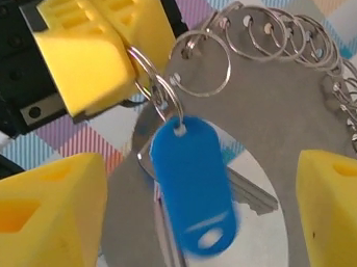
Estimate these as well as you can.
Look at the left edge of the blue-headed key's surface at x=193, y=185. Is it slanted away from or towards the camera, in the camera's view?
towards
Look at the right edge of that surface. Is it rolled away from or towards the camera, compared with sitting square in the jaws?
away
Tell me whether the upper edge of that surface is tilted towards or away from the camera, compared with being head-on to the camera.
towards
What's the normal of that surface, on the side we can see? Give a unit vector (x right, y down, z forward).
x=0.21, y=0.38, z=-0.90
